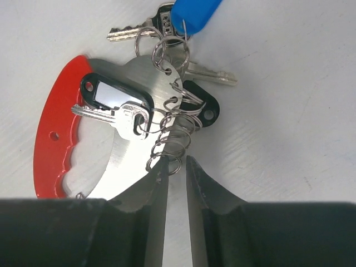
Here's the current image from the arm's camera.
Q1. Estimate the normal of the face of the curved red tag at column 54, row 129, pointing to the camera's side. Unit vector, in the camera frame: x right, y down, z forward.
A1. [-0.06, 0.19, -0.98]

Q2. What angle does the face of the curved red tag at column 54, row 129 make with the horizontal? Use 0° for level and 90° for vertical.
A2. 1°.

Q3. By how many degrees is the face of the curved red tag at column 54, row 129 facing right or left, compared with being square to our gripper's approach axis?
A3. 4° left.

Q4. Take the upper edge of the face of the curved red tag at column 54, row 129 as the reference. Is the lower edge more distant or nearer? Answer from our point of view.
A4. More distant.

